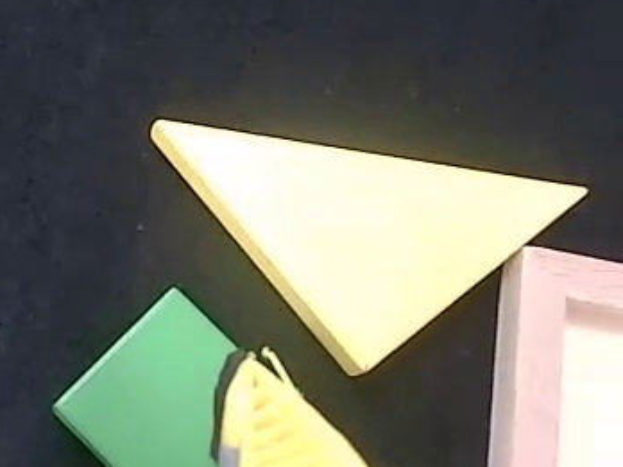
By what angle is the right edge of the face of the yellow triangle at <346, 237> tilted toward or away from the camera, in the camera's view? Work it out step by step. Normal (right, down, forward): x=0.33, y=-0.33, z=-0.88
Result: Away from the camera by 23°
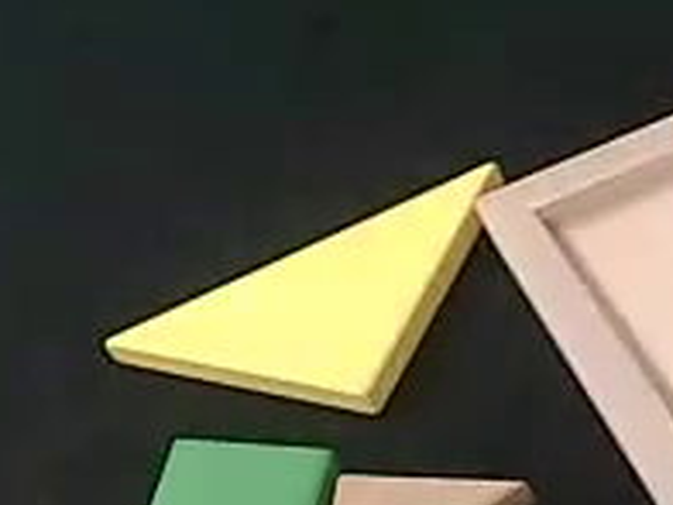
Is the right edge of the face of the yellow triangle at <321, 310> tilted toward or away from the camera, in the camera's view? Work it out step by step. Normal (right, down, forward): x=-0.36, y=-0.66, z=-0.67
Result: Toward the camera
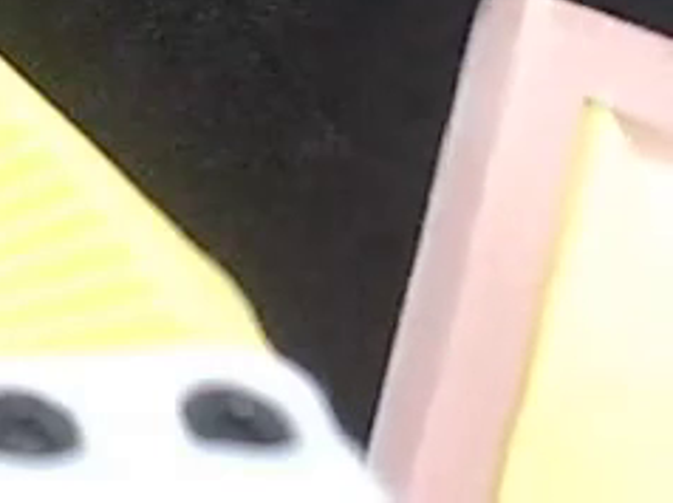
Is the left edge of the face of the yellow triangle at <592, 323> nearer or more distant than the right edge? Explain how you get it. Normal (right, down, forward): x=0.41, y=0.15, z=-0.90
Result: Nearer
